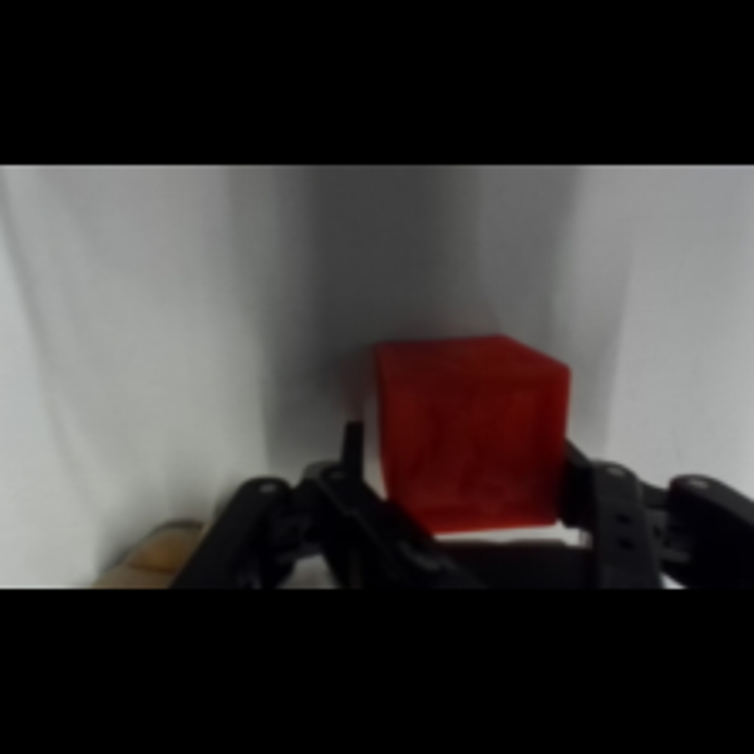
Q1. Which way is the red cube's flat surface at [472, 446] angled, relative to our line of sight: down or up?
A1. down

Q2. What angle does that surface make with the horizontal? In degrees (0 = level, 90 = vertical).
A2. 2 degrees

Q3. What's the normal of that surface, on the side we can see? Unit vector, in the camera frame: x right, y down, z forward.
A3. [0.05, 0.22, -0.97]

